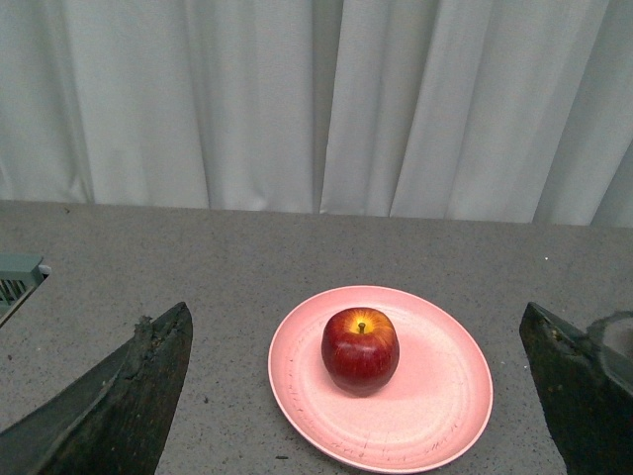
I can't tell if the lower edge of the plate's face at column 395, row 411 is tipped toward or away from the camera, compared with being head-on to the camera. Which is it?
Toward

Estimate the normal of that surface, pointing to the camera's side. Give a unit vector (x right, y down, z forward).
x=0.06, y=-0.83, z=-0.56

